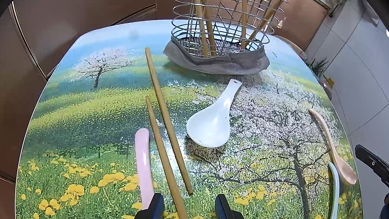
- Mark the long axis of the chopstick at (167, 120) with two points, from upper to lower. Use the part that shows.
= (145, 47) and (191, 193)
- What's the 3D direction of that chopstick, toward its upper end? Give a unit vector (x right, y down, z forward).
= x=-0.33, y=-0.77, z=0.55
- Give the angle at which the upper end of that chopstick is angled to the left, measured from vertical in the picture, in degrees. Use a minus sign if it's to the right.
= 17
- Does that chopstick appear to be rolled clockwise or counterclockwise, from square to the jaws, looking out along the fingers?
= CCW
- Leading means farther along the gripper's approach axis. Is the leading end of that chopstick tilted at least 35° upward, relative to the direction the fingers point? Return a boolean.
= true
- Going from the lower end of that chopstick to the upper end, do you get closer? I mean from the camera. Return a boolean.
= false
